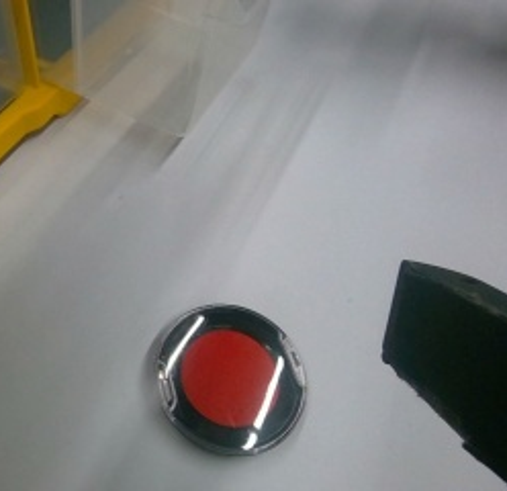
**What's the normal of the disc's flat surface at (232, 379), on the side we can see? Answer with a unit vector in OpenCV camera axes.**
(0.25, -0.58, -0.78)

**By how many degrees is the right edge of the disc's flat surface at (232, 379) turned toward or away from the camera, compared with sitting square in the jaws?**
2 degrees away.

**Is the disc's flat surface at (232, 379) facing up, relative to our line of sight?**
Yes.

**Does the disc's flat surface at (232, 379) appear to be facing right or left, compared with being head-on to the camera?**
Right.

